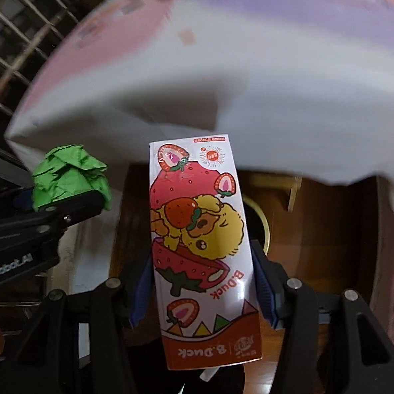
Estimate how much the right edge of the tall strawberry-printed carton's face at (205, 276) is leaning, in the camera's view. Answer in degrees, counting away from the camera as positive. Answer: 0
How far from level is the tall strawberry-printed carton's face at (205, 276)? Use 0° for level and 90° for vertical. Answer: 20°.
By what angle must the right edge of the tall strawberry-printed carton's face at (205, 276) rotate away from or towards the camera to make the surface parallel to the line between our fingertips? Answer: Turn it 1° away from the camera.
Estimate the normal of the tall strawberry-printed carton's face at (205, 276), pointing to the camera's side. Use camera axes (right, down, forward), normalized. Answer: x=-0.04, y=-0.44, z=-0.90
